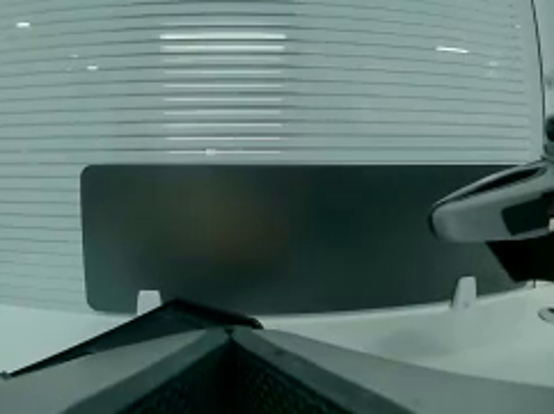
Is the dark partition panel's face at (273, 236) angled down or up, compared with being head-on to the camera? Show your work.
Normal (right, down, forward): [0.16, 0.18, -0.97]
Result: Down

